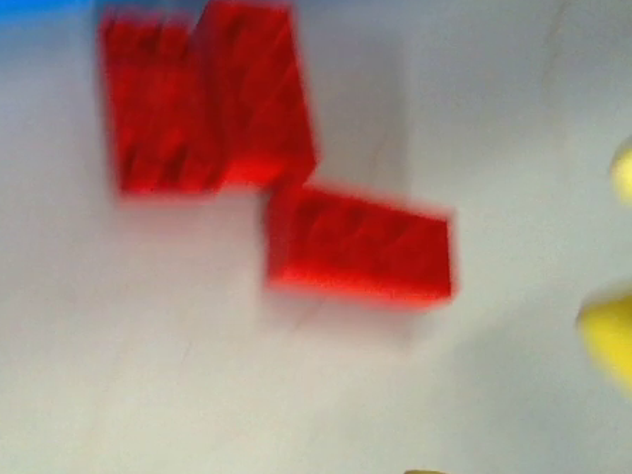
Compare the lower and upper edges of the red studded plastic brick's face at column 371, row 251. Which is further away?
The upper edge
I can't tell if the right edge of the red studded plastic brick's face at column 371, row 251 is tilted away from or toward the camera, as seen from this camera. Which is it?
Away from the camera
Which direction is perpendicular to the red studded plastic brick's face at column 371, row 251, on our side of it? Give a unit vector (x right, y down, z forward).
[0.51, -0.30, -0.80]
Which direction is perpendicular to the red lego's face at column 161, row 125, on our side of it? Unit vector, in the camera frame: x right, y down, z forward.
[0.60, -0.31, -0.74]
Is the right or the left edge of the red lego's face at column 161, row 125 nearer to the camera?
The left edge
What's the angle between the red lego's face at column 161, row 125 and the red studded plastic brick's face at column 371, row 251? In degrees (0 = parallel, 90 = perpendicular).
6°
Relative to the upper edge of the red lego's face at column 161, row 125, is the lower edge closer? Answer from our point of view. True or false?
True
